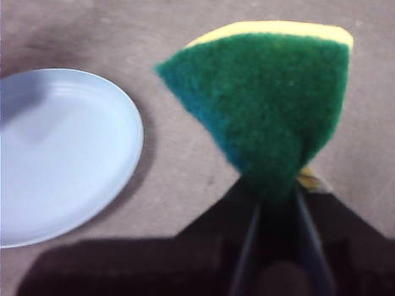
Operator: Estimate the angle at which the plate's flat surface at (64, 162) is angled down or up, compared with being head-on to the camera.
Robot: 28° up
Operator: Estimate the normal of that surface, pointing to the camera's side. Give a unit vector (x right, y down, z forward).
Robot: (-0.03, -0.46, -0.89)
